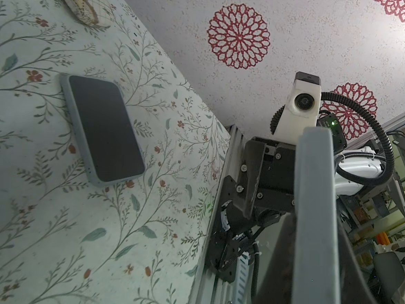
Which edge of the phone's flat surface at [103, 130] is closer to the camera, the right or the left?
left
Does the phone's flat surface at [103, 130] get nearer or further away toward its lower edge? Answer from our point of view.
nearer
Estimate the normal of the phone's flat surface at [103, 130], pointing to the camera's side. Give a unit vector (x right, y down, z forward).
x=0.75, y=-0.42, z=-0.51
